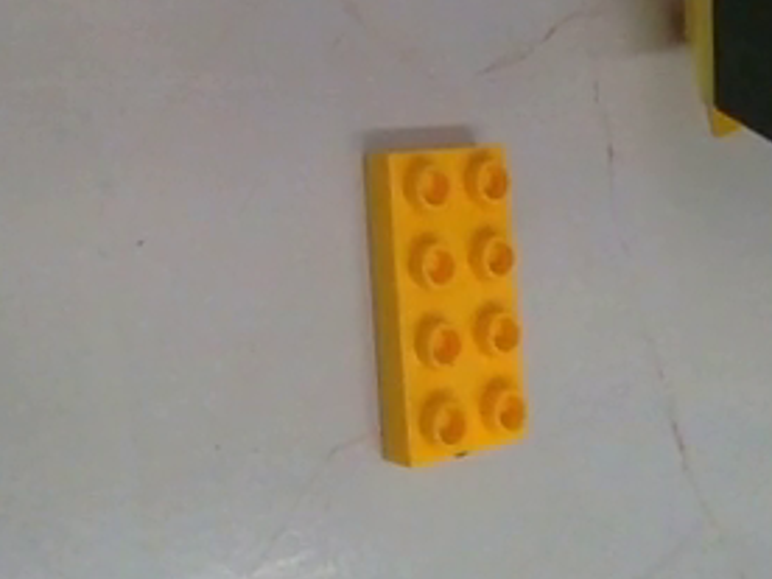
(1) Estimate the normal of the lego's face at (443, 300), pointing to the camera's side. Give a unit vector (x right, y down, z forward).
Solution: [0.53, 0.06, -0.85]
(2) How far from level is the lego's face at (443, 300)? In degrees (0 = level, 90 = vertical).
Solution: 4°.
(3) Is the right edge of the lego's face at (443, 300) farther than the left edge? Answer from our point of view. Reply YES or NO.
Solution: YES
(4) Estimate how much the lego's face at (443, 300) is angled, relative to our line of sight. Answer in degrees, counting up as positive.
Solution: -5
